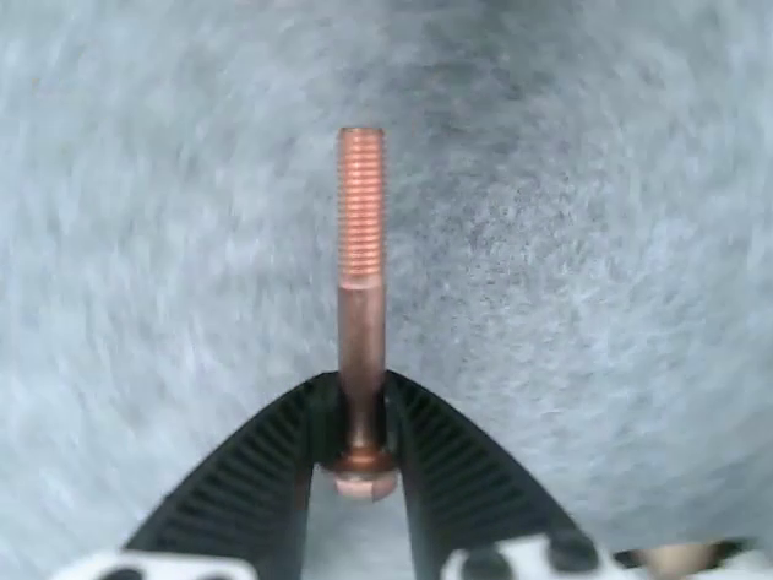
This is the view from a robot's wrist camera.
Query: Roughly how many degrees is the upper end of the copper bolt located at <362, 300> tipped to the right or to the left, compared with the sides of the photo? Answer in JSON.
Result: {"direction": "left", "degrees": 1}
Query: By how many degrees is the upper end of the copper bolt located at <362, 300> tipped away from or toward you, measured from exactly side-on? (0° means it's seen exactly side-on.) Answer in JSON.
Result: {"direction": "toward", "degrees": 8}
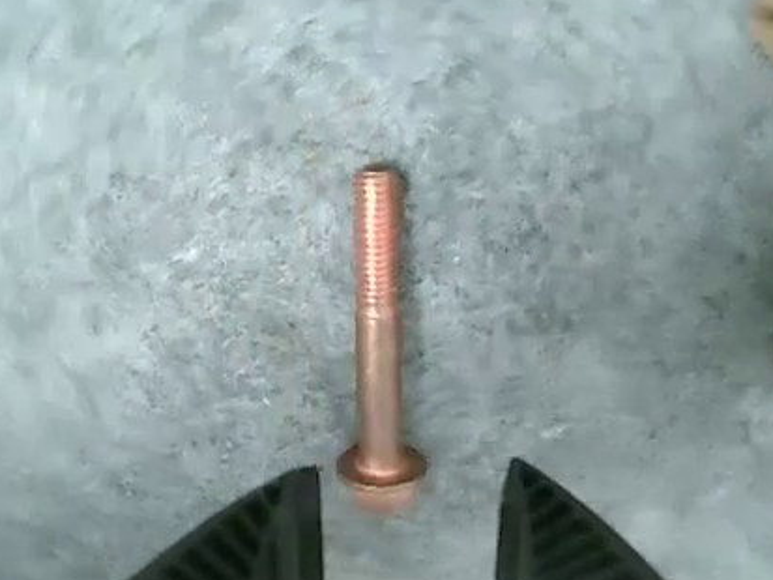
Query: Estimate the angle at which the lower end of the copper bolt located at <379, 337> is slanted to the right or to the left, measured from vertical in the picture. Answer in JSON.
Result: {"direction": "right", "degrees": 1}
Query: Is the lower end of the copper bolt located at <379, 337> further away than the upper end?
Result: Yes.
